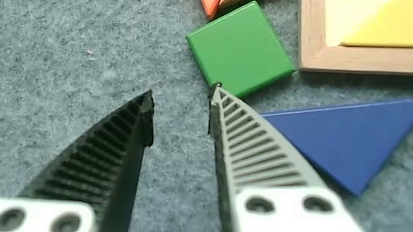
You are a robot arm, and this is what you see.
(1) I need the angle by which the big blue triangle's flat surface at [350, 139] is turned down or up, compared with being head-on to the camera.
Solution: 0°
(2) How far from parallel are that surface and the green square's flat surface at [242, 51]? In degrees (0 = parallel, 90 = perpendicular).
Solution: 1°
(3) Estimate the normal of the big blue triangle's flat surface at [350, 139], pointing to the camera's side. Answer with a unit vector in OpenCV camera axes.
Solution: (-0.12, -0.04, -0.99)
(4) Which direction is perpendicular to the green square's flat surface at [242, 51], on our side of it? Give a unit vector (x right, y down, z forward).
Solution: (-0.10, -0.04, -0.99)
